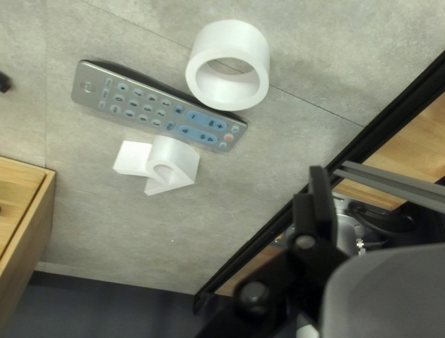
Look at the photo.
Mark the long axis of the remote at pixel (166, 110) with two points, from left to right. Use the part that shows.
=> (74, 73) and (241, 142)
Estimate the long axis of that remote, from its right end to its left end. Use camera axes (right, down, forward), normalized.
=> [-0.89, -0.32, -0.32]
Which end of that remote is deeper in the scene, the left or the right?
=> right
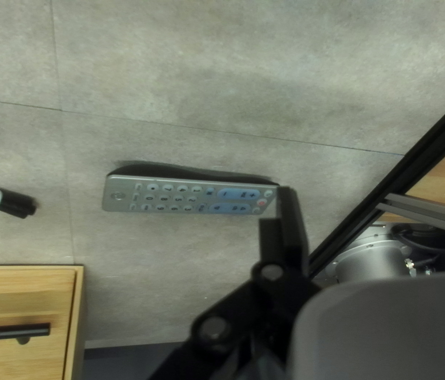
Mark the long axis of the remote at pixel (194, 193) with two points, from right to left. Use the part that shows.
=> (277, 200) and (103, 185)
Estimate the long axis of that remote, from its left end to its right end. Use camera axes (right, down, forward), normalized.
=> [0.93, 0.08, 0.37]
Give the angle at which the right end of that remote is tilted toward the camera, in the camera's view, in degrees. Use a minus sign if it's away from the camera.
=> -18
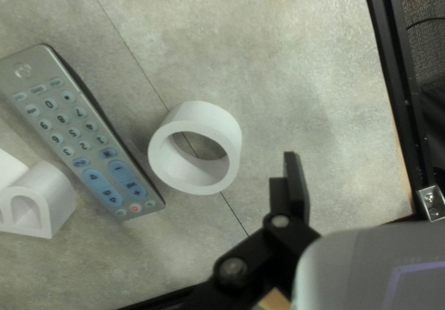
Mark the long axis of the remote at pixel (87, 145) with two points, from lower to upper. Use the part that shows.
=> (147, 220) and (13, 53)
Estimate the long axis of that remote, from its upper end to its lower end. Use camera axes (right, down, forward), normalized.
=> [0.40, 0.78, 0.48]
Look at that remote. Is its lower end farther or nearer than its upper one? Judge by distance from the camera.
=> farther
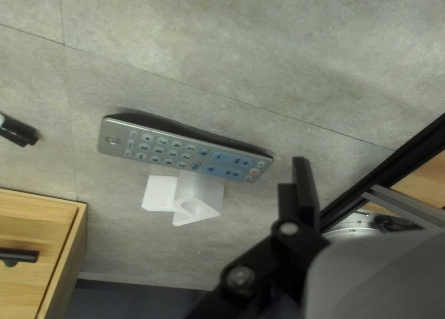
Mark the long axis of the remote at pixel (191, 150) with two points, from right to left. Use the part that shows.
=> (270, 170) and (100, 126)
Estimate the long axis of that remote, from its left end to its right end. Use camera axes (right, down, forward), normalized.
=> [0.93, 0.24, 0.28]
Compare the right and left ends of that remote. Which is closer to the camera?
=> left
